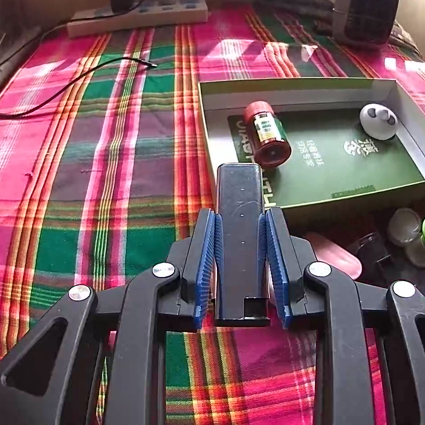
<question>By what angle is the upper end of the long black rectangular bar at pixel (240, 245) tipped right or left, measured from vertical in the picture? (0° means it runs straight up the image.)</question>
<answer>0 degrees.</answer>
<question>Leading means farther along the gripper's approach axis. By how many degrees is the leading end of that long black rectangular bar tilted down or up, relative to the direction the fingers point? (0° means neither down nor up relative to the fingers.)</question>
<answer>Up by 38 degrees.</answer>
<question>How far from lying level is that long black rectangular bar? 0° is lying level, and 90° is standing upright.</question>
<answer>7 degrees.</answer>
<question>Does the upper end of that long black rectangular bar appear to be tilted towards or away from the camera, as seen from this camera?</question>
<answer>Away from the camera.</answer>
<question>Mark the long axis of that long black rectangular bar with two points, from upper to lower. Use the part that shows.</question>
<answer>(240, 163) and (240, 326)</answer>
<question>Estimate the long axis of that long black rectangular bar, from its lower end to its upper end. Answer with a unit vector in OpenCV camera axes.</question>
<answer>(0.05, -0.92, 0.38)</answer>
